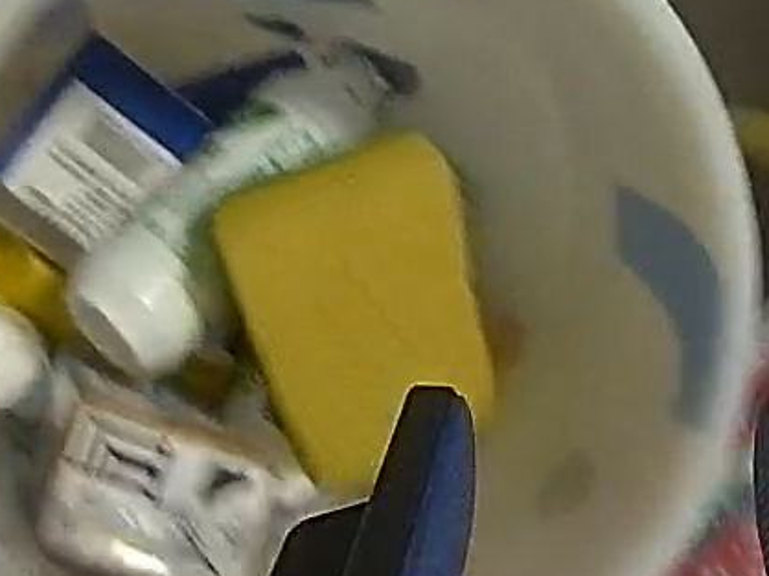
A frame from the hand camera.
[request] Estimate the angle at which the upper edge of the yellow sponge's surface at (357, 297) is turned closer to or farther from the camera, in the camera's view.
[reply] 14° closer
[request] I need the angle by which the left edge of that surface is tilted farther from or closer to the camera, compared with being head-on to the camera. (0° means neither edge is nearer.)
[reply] 13° closer
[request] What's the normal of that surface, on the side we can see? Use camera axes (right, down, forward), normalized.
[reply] (0.25, 0.22, -0.94)
